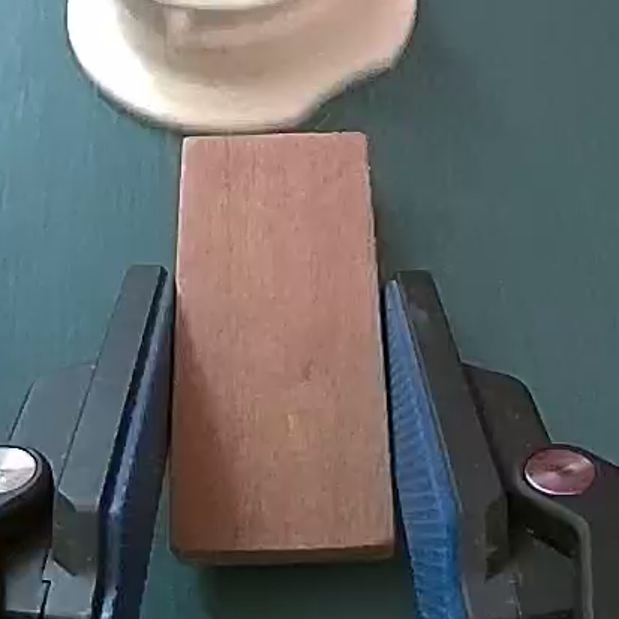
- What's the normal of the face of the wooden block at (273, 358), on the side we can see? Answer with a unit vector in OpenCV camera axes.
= x=-0.02, y=-0.43, z=-0.90
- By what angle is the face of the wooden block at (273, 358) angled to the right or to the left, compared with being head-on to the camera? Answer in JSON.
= {"direction": "left", "degrees": 4}
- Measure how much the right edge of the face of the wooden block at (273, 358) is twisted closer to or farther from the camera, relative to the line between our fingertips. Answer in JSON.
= {"direction": "closer", "degrees": 4}
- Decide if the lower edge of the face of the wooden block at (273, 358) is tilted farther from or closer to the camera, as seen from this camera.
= Closer.
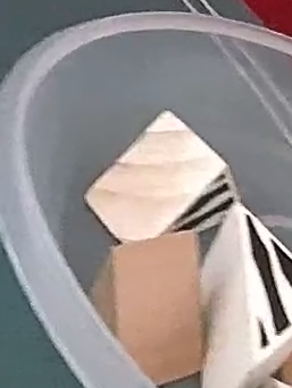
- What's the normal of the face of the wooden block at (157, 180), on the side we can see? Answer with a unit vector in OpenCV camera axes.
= x=-0.24, y=-0.31, z=-0.92
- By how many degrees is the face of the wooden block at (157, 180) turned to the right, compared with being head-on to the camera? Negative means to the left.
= -14
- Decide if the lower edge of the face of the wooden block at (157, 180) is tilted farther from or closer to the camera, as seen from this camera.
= Closer.
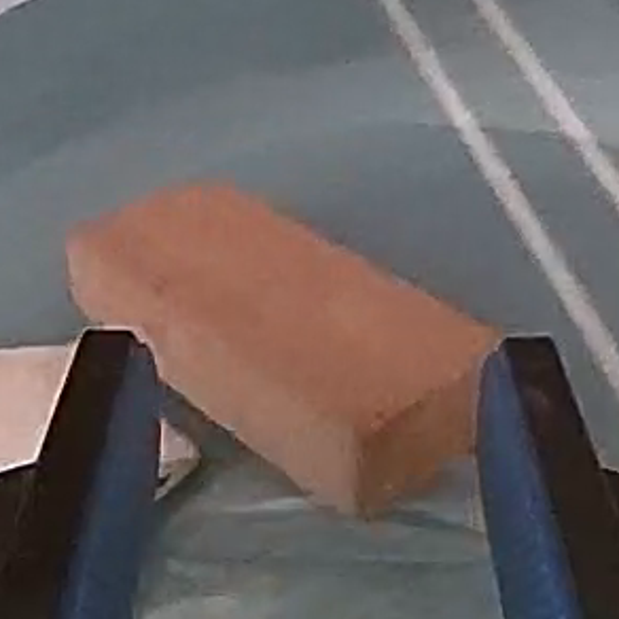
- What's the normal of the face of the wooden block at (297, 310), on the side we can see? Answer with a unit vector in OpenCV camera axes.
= x=-0.11, y=-0.75, z=-0.65
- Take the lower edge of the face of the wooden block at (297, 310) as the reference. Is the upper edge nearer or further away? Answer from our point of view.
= Further away.
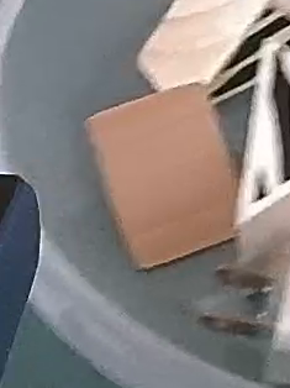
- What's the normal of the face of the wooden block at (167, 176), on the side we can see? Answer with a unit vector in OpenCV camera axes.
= x=0.13, y=0.06, z=-0.99
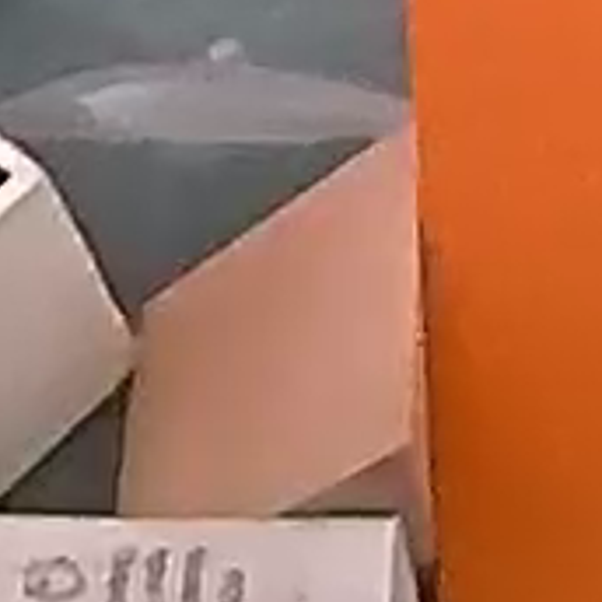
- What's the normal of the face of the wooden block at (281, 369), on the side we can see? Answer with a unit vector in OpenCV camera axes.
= x=-0.70, y=-0.39, z=-0.60
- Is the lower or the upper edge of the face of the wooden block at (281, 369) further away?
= The upper edge.
